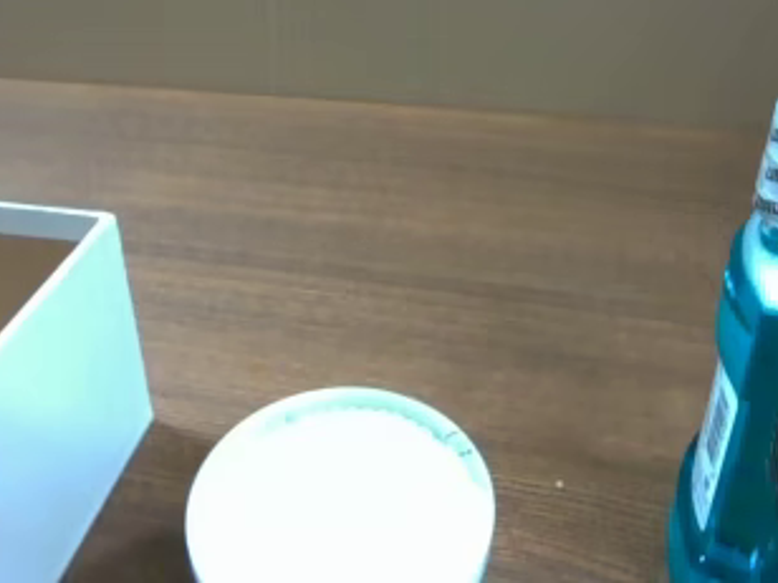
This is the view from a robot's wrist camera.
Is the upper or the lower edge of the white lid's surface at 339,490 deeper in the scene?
Upper.
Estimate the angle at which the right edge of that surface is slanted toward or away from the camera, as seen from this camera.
3 deg toward.
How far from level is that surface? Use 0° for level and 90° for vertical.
3 deg.
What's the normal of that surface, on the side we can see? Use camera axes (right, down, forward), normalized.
(0.00, -0.77, -0.64)
